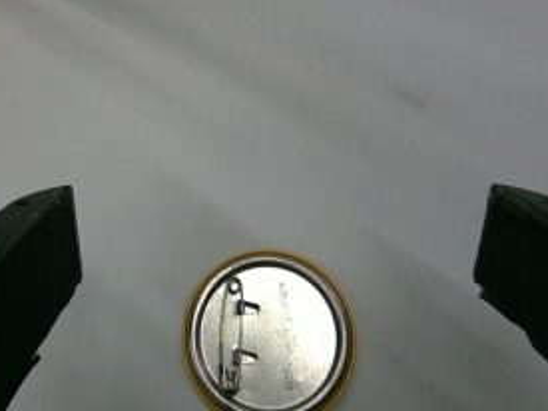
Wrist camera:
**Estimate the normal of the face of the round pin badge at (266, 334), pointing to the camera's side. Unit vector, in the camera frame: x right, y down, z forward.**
[0.03, -0.38, -0.93]

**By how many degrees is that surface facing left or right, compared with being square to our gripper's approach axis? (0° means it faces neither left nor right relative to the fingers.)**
5 deg left

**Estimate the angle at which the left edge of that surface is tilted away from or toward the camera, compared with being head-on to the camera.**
1 deg toward

